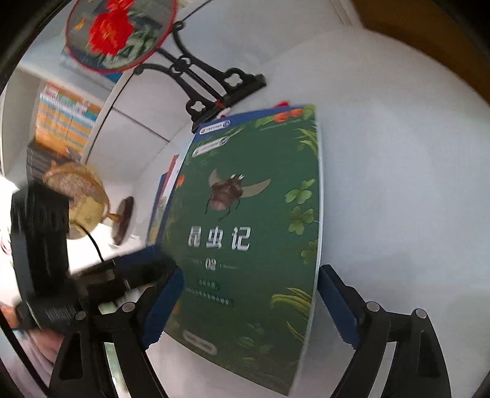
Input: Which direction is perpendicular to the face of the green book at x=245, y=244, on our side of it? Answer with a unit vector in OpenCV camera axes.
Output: x=-0.55, y=-0.39, z=-0.74
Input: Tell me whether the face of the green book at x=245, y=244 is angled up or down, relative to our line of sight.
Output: Up
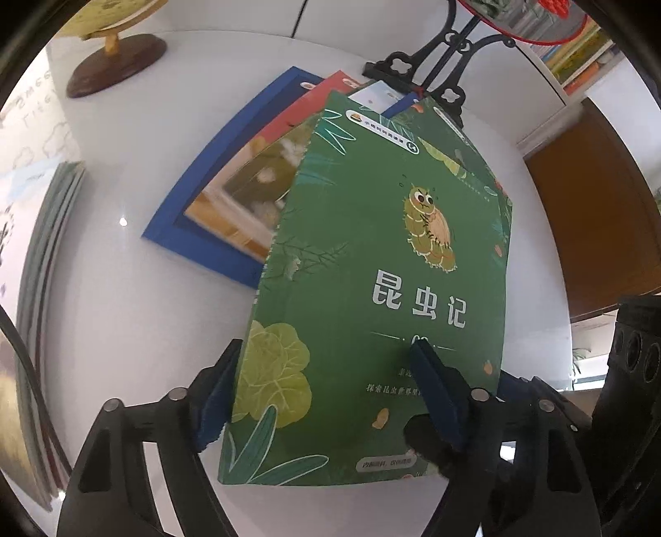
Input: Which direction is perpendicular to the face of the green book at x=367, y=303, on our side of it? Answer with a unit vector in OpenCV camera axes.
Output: x=0.36, y=-0.25, z=-0.90
